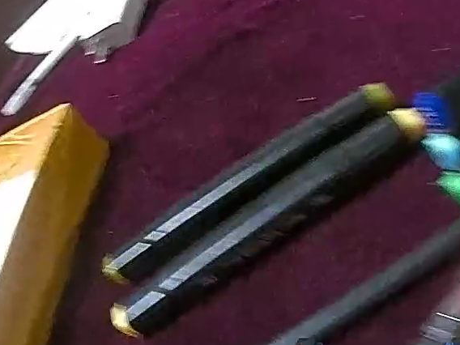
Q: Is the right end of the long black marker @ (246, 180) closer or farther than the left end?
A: closer
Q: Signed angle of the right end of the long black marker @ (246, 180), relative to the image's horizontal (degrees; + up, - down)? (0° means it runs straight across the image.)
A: 35
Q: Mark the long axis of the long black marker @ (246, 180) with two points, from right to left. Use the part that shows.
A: (389, 87) and (109, 280)
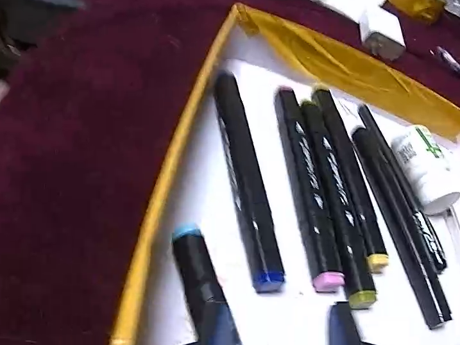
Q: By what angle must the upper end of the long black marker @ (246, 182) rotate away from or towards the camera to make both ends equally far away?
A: turn it towards the camera by 39 degrees
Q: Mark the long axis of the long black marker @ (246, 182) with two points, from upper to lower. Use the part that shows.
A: (223, 72) and (271, 292)
